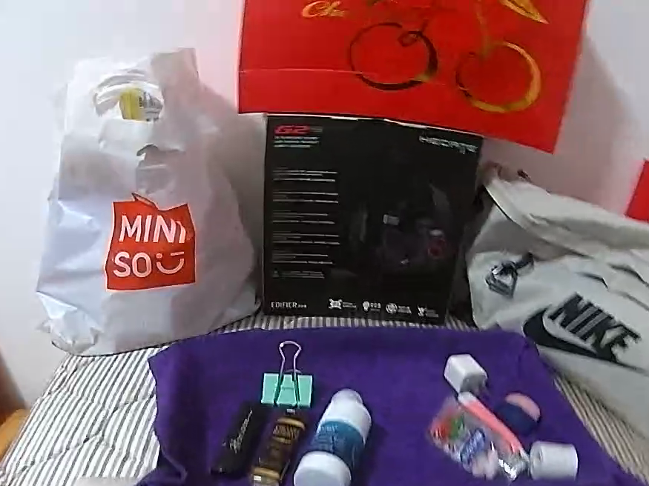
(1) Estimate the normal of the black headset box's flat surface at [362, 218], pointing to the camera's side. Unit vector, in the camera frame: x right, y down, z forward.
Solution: (-0.01, 0.32, -0.95)
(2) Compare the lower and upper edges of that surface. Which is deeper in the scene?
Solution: lower
